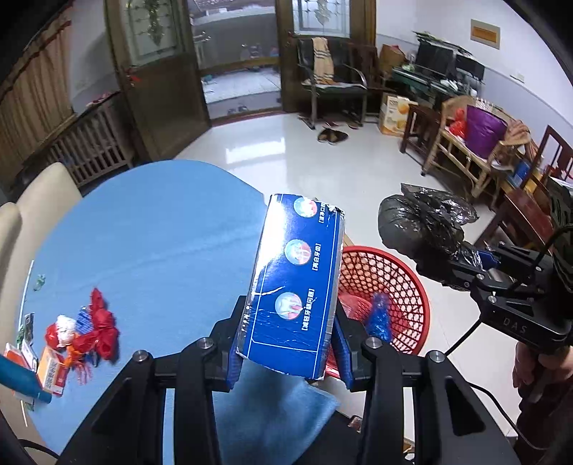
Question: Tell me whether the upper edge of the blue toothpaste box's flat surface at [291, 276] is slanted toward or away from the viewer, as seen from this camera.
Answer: away from the viewer

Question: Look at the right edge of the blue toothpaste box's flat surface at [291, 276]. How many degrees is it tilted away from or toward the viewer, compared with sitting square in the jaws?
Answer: 2° toward the viewer

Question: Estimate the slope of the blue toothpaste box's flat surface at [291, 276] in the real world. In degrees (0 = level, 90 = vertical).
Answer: 21°

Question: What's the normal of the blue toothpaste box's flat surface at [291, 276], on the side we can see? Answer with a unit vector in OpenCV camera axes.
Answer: [-0.01, -0.34, -0.94]

